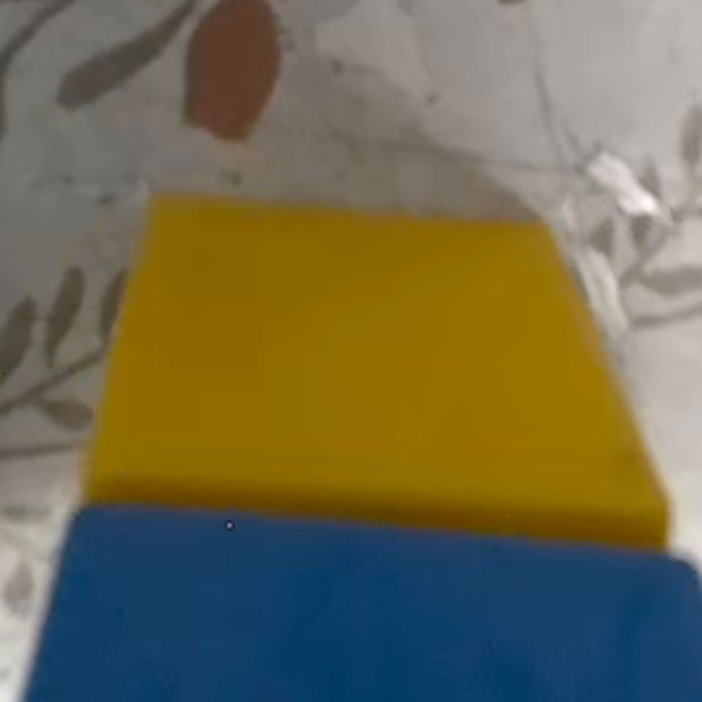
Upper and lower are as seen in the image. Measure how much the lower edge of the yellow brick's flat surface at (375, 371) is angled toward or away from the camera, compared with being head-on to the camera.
63 deg toward the camera.
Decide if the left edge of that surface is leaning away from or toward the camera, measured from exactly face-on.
Toward the camera.
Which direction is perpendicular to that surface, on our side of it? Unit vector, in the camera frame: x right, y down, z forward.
[0.09, -0.90, -0.44]
